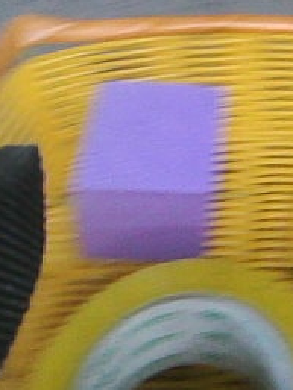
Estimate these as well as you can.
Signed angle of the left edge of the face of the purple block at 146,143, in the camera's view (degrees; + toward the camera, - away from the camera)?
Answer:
-3
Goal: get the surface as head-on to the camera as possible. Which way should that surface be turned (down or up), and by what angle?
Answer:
Turn it down by 38 degrees
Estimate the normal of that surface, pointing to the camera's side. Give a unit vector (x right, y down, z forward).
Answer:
x=-0.05, y=-0.56, z=-0.83
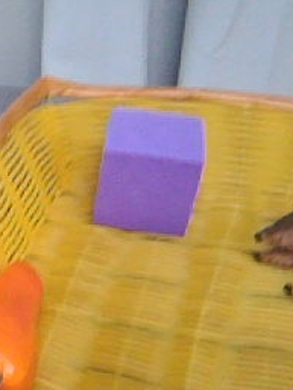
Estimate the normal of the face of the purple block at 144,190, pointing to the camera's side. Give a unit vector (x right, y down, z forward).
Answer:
x=-0.04, y=0.56, z=-0.83
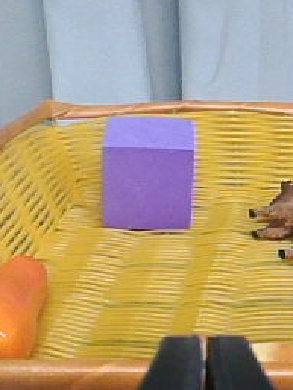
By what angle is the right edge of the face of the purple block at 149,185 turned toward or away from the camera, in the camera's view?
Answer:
Toward by 1 degree
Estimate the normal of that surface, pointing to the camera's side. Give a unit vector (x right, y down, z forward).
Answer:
x=-0.02, y=0.45, z=-0.89
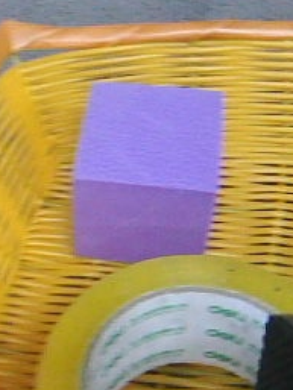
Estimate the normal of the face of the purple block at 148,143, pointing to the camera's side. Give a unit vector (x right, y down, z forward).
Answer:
x=0.06, y=-0.64, z=-0.77
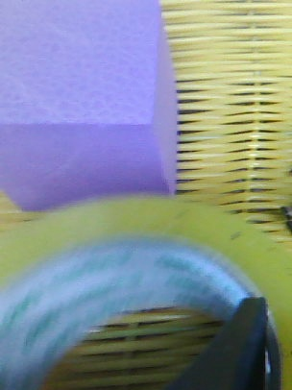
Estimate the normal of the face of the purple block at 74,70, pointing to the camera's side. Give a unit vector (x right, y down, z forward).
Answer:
x=-0.17, y=-0.51, z=-0.84
